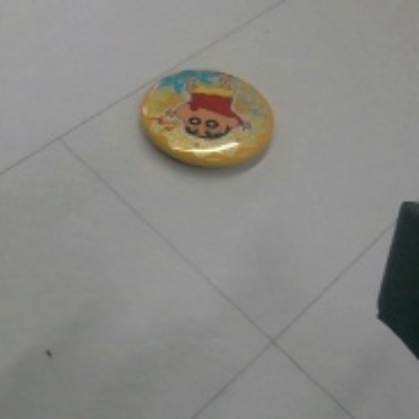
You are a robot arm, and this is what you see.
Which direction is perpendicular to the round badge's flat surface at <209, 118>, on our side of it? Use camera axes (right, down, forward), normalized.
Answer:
x=0.16, y=-0.57, z=-0.81
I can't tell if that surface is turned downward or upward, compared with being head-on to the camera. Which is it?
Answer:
up
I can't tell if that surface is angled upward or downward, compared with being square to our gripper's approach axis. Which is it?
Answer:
up
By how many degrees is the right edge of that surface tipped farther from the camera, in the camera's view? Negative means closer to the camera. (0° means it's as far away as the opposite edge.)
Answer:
12
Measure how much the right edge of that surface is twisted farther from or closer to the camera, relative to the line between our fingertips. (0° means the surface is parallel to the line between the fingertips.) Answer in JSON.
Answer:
{"direction": "farther", "degrees": 2}
